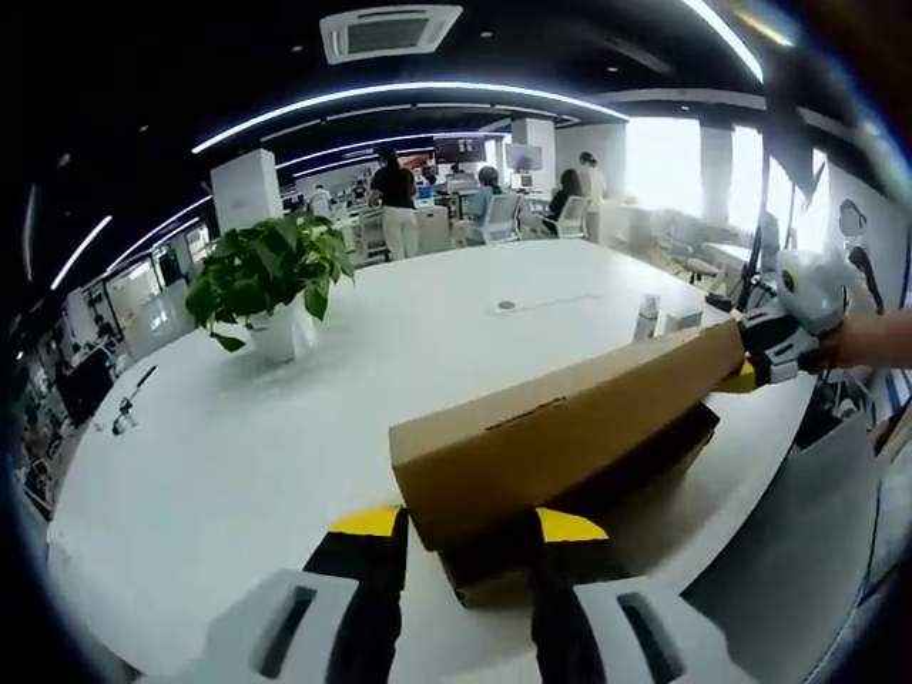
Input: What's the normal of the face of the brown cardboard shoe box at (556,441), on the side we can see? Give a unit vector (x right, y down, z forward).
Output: x=0.25, y=-0.17, z=-0.95
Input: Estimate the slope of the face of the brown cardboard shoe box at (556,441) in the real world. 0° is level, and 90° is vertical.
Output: 53 degrees
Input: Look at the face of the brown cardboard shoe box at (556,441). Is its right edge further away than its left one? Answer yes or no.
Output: yes
